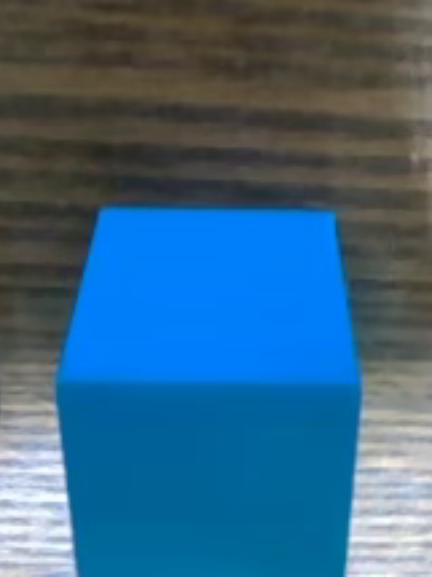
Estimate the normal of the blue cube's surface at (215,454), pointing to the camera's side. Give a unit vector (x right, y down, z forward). x=0.00, y=0.56, z=-0.83
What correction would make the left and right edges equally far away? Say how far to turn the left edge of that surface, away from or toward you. 0°
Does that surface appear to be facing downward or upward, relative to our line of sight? down
